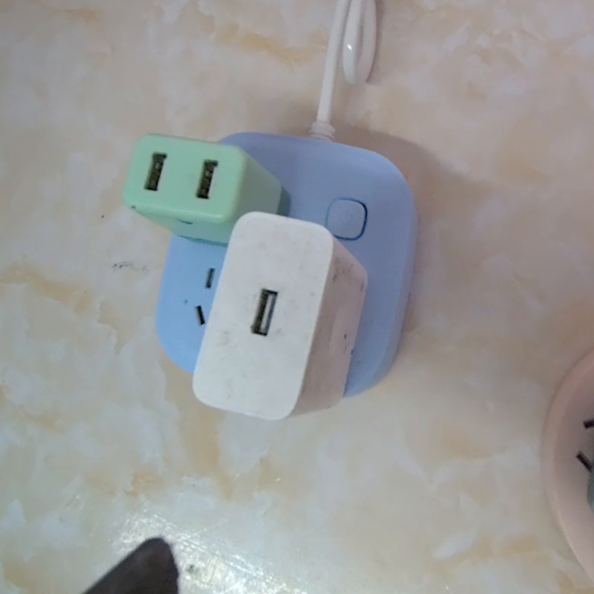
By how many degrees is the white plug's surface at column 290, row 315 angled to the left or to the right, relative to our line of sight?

to the left by 19 deg

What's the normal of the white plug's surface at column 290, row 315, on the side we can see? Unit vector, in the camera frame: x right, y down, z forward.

x=-0.31, y=-0.15, z=-0.94

